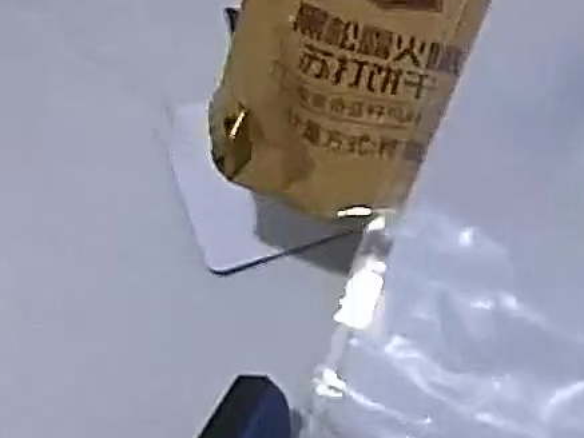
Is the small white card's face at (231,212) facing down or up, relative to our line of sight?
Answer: up
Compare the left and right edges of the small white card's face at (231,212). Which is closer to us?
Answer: right
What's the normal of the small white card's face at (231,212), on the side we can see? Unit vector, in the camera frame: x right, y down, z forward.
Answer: (-0.14, -0.62, -0.77)
